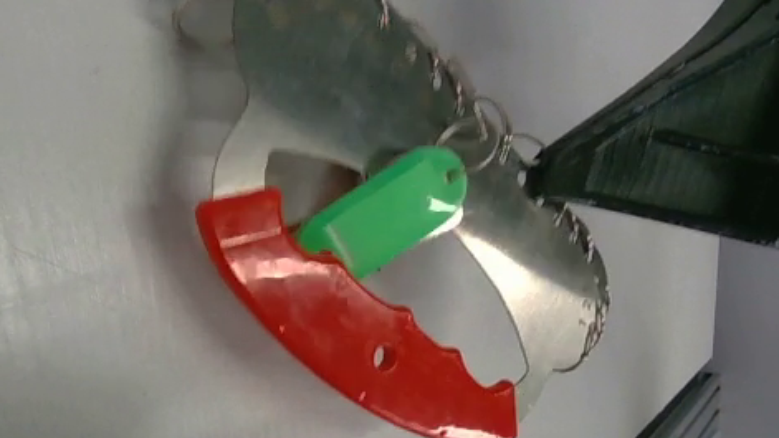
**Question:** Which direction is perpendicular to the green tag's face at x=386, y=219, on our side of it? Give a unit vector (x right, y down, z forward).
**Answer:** [0.40, 0.13, -0.91]

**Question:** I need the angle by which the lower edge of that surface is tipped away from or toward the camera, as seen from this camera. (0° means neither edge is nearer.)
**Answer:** Away by 8 degrees

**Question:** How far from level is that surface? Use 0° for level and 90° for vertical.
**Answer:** 32 degrees

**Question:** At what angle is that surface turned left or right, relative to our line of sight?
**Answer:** Right by 23 degrees

